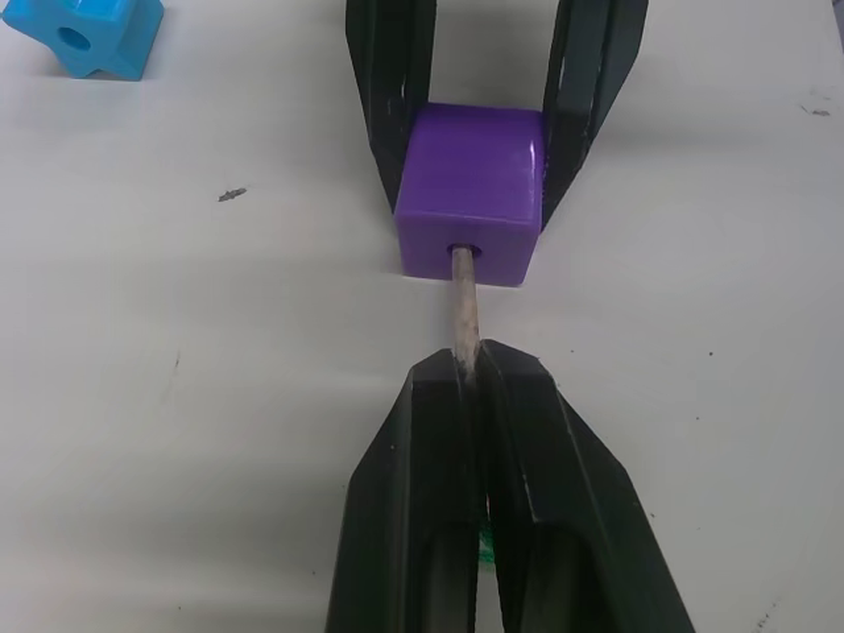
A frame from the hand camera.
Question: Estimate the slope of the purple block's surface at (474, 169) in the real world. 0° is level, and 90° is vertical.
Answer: 1 degree

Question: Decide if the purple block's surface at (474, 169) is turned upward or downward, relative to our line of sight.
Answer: up

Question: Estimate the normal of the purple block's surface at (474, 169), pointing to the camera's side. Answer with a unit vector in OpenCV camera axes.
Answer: [-0.03, -0.35, -0.94]

